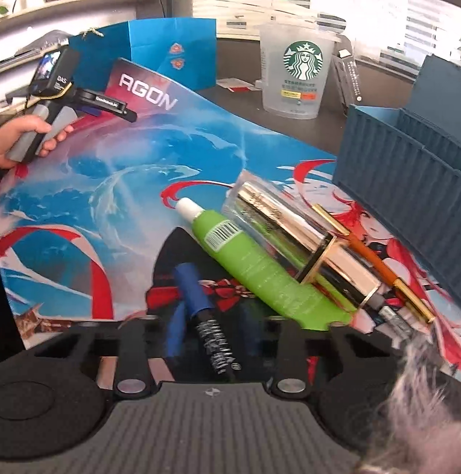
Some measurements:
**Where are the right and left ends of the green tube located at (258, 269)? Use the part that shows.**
(337, 336) and (177, 203)

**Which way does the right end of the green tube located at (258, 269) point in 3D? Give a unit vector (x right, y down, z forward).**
x=0.71, y=0.57, z=-0.42

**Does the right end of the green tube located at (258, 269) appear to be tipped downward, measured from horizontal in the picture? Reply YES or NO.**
YES

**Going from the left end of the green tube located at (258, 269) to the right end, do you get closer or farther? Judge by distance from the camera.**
Closer

